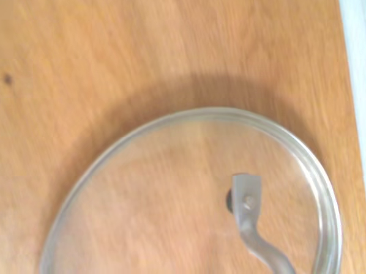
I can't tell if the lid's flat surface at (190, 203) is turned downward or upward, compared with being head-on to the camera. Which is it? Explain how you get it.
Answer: Normal (right, down, forward): x=0.38, y=0.11, z=-0.92
Result: Down.
